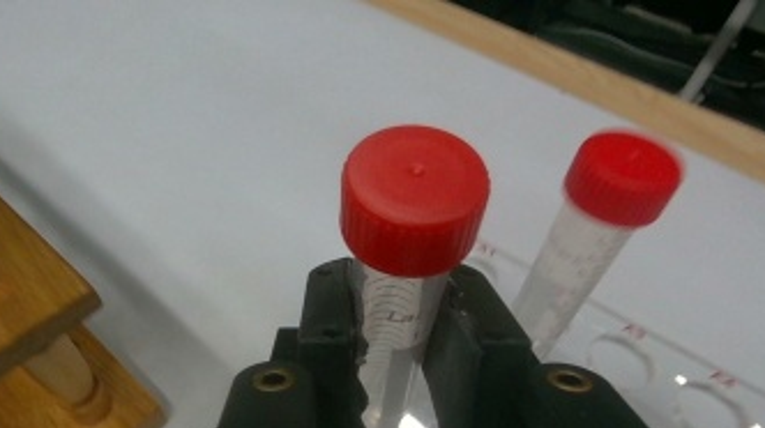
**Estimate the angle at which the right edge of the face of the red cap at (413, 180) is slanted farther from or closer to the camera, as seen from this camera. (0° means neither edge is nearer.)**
farther by 5 degrees

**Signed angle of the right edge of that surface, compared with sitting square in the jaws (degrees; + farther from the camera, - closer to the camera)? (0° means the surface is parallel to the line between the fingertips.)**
-3

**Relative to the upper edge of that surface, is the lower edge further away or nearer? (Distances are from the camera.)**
nearer

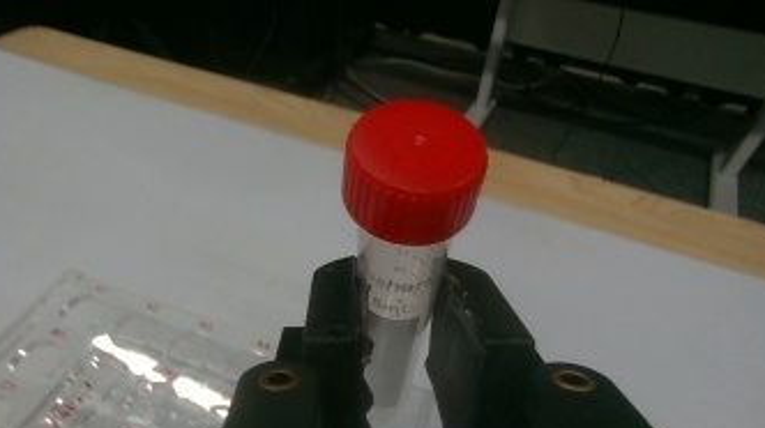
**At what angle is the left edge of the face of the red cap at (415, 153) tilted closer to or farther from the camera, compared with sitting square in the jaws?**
closer by 2 degrees

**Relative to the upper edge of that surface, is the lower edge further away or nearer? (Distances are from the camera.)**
nearer

